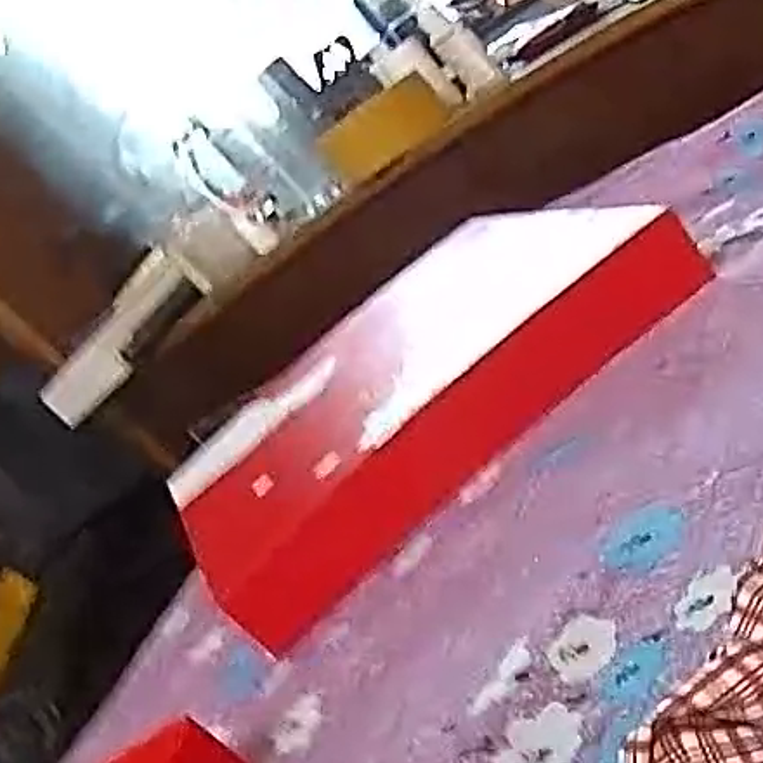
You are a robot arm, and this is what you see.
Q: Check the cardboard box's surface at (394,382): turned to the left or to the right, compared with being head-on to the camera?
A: left
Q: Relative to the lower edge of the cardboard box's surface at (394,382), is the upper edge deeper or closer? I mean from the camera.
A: deeper
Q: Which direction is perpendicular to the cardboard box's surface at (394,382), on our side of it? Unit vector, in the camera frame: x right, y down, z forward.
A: [-0.63, -0.73, -0.26]
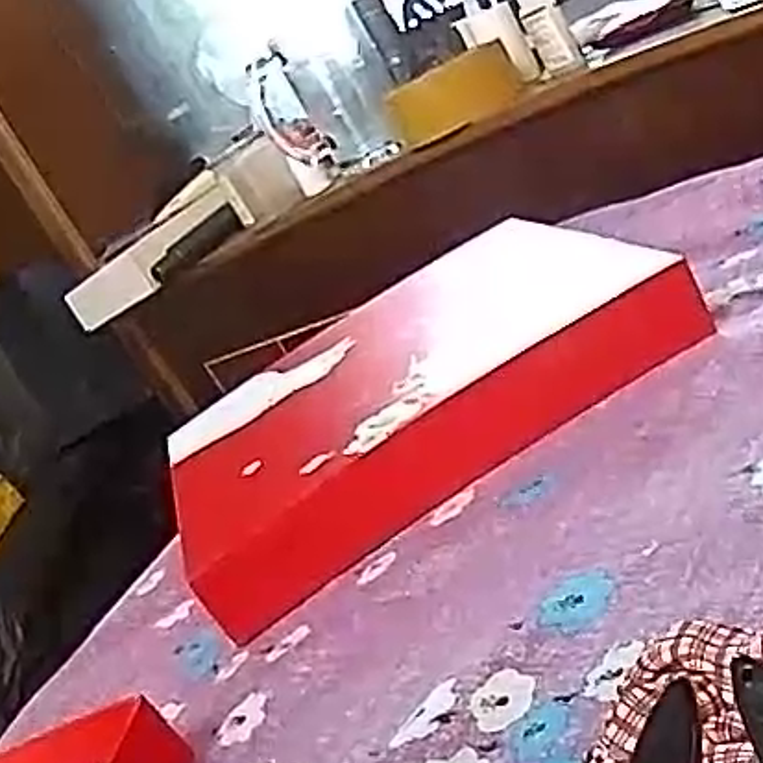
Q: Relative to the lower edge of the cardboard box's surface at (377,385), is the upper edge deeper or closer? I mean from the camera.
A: deeper
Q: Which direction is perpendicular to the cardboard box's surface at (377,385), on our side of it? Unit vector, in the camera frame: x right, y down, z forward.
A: [-0.50, -0.82, -0.29]
